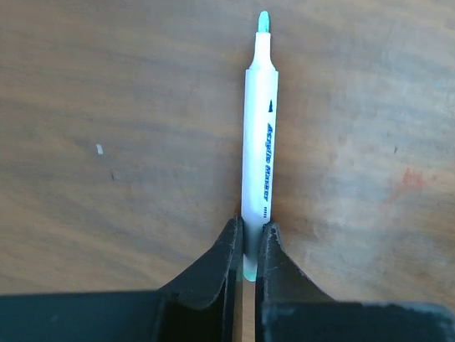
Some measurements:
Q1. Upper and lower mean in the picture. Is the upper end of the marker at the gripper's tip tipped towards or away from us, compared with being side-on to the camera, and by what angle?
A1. towards us by 11°

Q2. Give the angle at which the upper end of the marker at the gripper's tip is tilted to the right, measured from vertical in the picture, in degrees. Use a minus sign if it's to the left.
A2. 3

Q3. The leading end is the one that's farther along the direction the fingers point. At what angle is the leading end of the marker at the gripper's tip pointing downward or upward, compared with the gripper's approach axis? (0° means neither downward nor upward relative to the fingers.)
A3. upward by 56°

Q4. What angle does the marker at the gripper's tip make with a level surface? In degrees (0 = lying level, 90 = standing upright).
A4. 5°

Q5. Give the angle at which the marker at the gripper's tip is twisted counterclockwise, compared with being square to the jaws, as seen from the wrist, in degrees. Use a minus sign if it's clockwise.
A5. -4

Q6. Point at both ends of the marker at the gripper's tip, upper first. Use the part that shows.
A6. (x=266, y=11) and (x=250, y=281)

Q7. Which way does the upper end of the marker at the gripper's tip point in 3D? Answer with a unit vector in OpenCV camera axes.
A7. [0.04, -0.97, -0.23]

